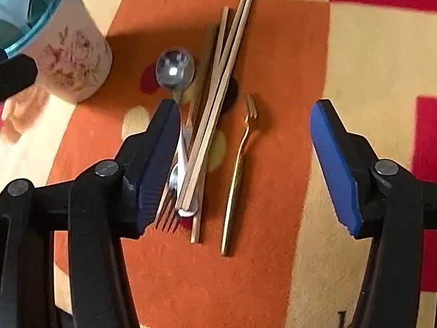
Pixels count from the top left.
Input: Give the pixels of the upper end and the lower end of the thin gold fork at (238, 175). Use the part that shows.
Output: (255, 95) and (220, 254)
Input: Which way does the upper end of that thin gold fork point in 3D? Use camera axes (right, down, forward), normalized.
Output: x=0.23, y=-0.96, z=0.16
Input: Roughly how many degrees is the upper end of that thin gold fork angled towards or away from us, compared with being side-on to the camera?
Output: 8 degrees away.
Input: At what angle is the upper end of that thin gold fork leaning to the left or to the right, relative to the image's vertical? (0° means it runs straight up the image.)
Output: 12 degrees right.
